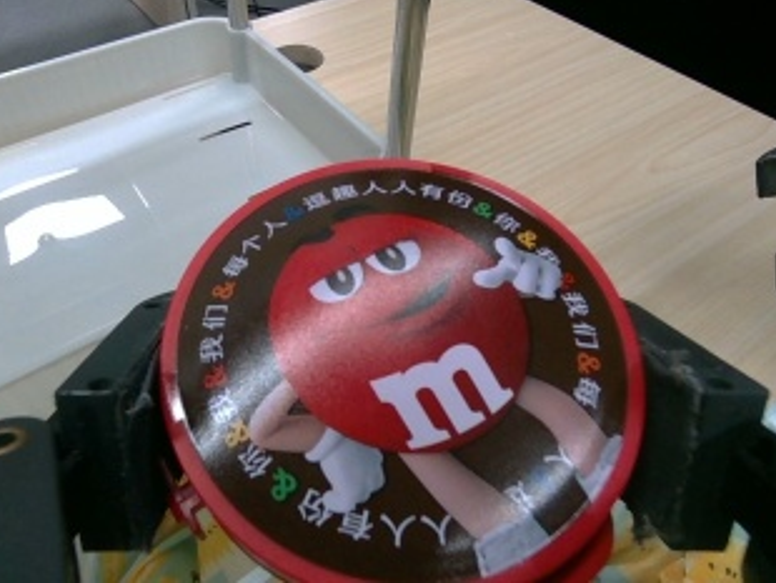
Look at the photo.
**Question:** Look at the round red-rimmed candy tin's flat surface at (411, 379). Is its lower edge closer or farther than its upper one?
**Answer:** closer

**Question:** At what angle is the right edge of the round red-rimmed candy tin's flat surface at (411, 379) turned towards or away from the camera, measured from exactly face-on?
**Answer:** 7 degrees away

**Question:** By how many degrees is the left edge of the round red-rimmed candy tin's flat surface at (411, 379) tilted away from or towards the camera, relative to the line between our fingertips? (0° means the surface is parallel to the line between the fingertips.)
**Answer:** 0 degrees

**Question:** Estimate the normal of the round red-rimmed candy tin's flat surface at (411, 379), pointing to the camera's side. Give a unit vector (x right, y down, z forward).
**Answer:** (0.08, -0.51, -0.86)

